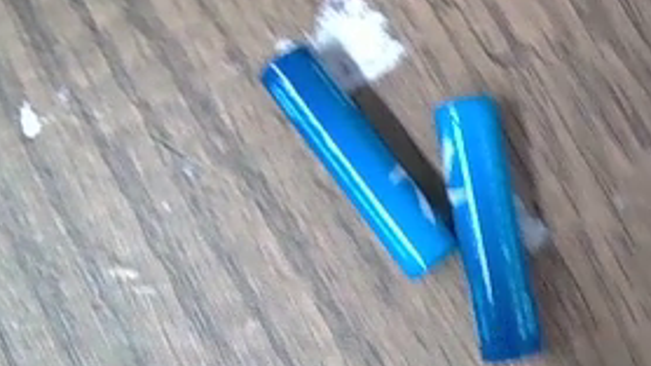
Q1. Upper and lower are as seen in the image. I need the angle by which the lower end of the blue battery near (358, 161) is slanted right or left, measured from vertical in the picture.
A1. 37° right

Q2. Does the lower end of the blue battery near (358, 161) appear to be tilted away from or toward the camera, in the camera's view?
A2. toward

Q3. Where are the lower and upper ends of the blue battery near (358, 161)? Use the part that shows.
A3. (437, 264) and (278, 57)

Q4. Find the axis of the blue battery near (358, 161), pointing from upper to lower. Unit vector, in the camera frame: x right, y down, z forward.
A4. x=0.59, y=0.79, z=-0.16

